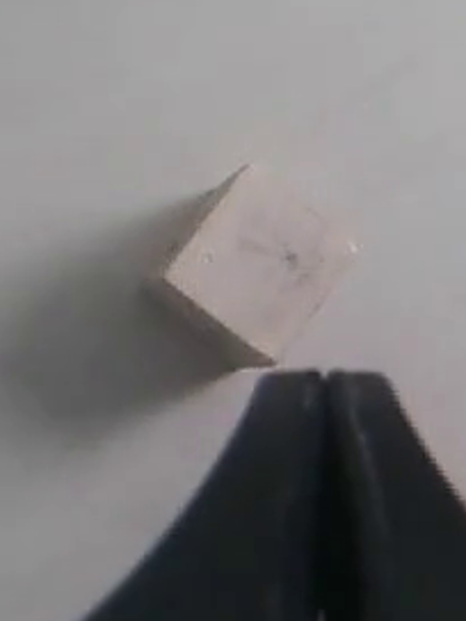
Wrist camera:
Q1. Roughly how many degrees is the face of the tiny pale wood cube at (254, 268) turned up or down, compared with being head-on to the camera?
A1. Up by 9°

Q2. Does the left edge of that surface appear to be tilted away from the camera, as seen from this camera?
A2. No

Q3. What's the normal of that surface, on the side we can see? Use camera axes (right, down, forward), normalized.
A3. [0.27, -0.12, -0.96]

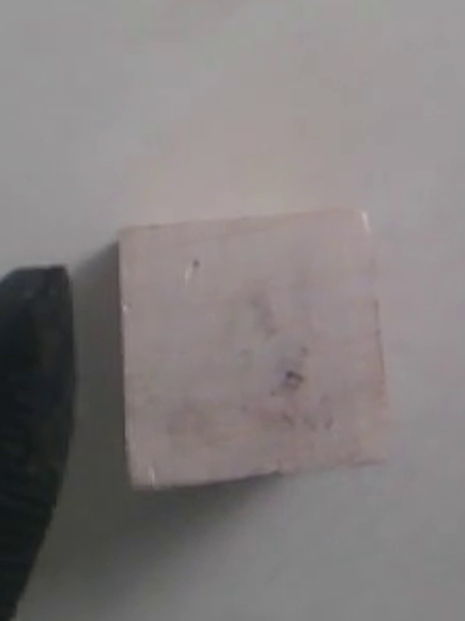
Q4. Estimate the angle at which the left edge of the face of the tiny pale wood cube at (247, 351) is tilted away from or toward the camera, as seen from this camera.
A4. Toward by 6°

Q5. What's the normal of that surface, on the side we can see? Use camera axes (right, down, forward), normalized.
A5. [0.08, 0.02, -1.00]

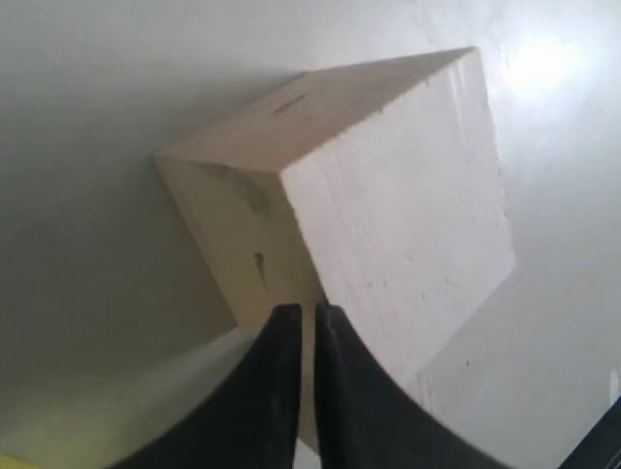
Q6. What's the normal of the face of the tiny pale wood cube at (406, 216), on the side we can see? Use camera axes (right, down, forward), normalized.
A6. [0.61, 0.17, -0.77]

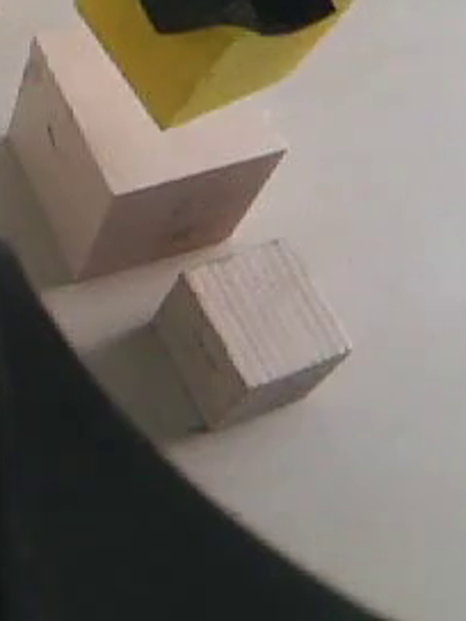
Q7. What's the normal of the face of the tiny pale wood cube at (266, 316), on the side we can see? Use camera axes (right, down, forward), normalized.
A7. [0.28, -0.43, -0.86]

